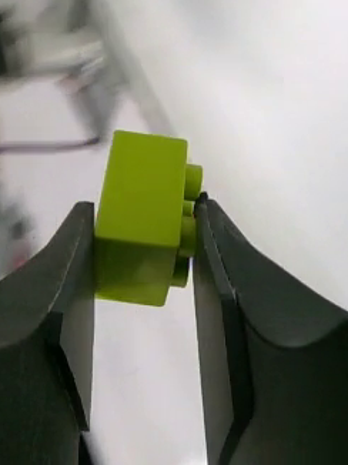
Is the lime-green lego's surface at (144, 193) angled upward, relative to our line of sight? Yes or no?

yes

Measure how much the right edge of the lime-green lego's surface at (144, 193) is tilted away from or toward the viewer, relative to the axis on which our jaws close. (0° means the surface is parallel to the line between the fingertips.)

away by 1°

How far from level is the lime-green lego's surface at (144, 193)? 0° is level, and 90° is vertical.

77°

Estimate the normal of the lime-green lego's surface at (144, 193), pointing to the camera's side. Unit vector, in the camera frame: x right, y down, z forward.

[0.05, -0.52, -0.85]

